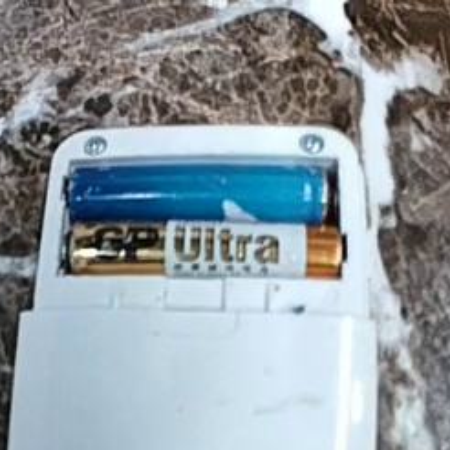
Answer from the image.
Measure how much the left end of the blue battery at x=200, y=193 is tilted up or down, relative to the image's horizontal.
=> 0 degrees
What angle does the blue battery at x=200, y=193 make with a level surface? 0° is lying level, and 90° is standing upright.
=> 1 degree
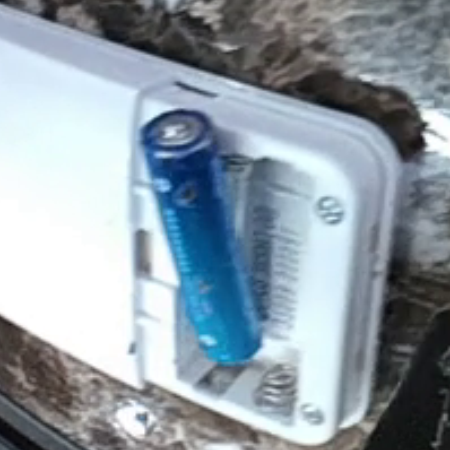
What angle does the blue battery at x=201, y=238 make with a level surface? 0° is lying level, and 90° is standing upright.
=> 9 degrees
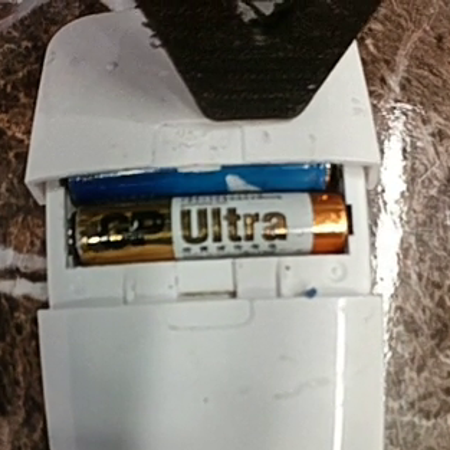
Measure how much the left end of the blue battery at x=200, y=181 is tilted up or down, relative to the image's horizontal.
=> 3 degrees down
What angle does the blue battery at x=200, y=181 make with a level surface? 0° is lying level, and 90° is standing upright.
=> 0 degrees
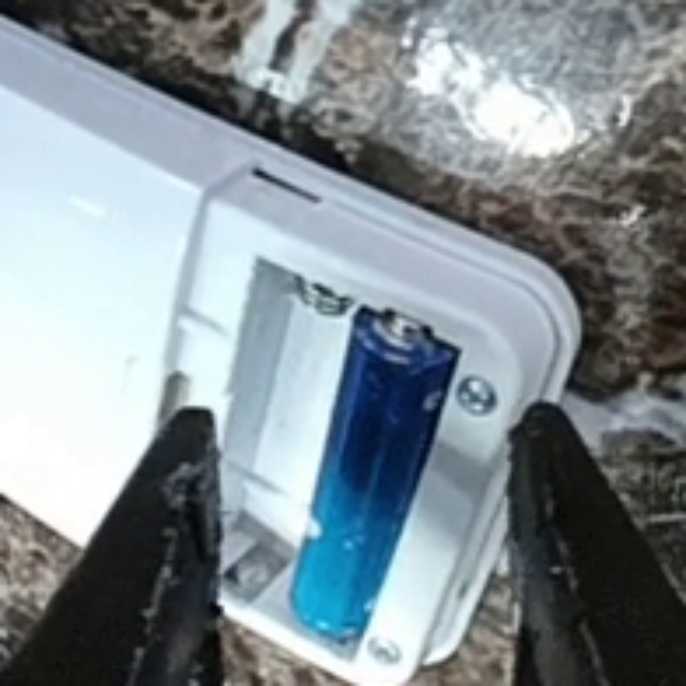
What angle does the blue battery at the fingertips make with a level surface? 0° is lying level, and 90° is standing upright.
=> 0 degrees
